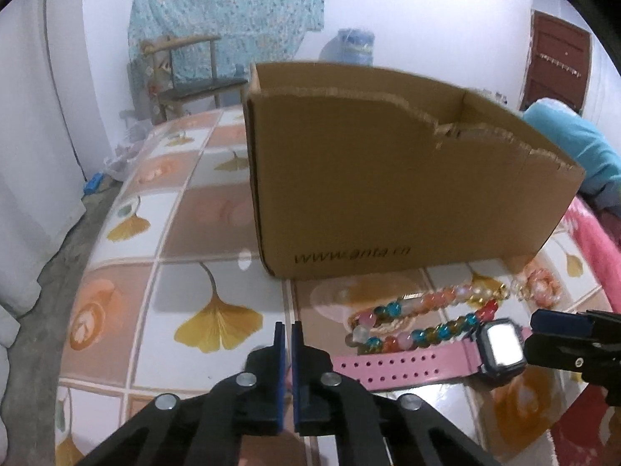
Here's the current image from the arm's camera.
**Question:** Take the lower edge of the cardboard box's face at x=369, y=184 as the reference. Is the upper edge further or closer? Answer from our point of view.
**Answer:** closer

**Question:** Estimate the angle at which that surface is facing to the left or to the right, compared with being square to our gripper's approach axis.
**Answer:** 8 degrees right

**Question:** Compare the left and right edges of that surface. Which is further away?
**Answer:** right

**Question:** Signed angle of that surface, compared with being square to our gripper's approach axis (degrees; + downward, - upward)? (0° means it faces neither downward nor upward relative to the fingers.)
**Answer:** 37

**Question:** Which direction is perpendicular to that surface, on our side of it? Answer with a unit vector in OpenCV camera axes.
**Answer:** [0.18, 0.70, -0.70]

